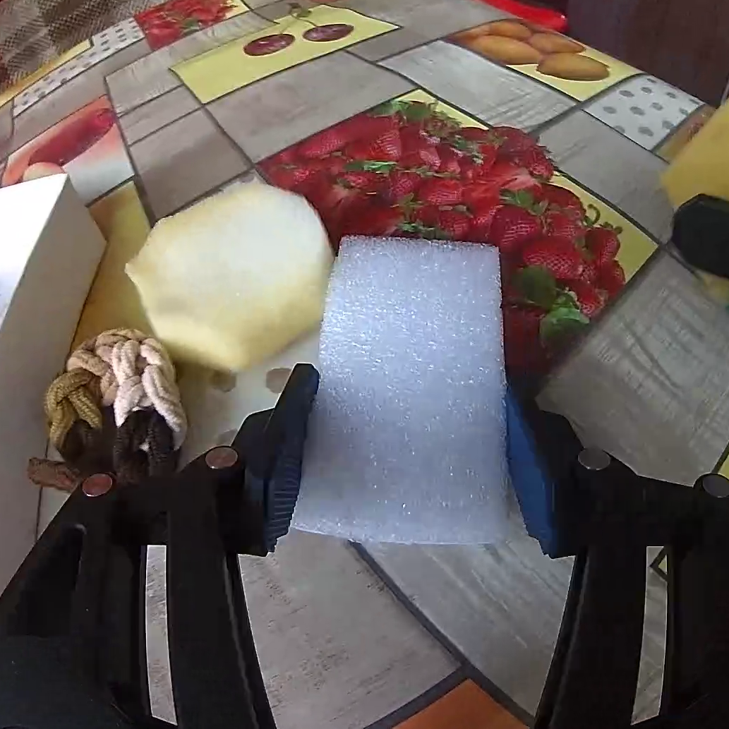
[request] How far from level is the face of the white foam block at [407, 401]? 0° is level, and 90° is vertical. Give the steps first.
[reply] Normal (right, down, forward): x=-0.09, y=-0.37, z=-0.93
Up: x=-0.10, y=-0.43, z=-0.90
Result: 4°.
